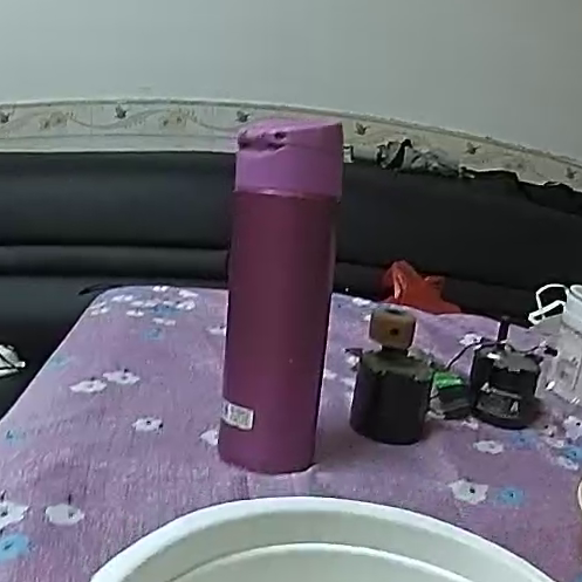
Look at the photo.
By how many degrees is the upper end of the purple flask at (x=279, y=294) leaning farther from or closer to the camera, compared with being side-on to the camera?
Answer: 7° closer to the camera
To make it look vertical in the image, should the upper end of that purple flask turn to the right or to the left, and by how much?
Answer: turn it 6° to the left
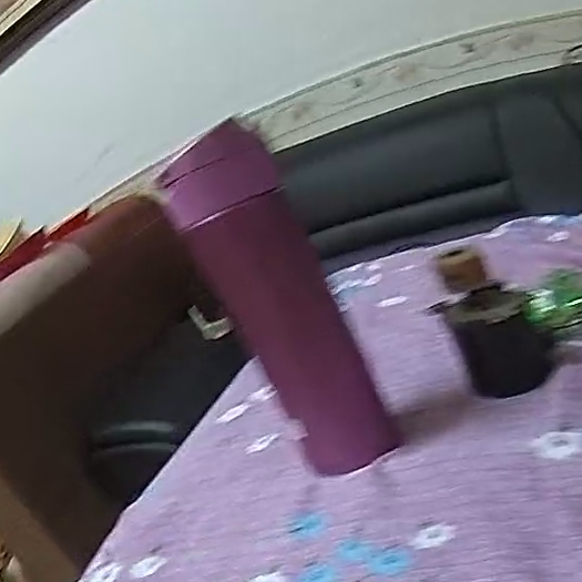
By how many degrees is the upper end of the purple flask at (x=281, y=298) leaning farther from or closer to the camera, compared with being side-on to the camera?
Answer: 8° closer to the camera
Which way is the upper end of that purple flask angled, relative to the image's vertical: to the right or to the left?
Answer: to the left
